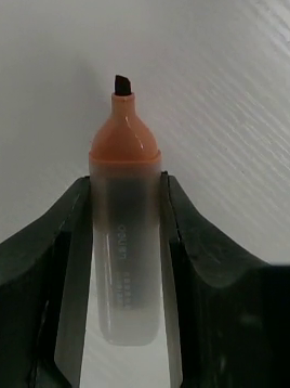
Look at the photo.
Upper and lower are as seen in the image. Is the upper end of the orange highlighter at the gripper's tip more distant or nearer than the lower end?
Nearer.
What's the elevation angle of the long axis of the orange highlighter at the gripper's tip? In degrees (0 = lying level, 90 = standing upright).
10 deg.
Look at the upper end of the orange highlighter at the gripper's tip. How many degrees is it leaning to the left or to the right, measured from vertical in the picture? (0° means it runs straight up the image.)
1 deg to the left.
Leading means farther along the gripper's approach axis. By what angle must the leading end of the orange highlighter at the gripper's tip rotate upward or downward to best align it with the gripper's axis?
Turn it 61 deg downward.
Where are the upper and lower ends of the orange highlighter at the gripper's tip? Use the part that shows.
(124, 76) and (130, 345)
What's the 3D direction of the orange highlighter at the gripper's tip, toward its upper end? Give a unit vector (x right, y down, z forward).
x=0.00, y=-0.87, z=-0.49
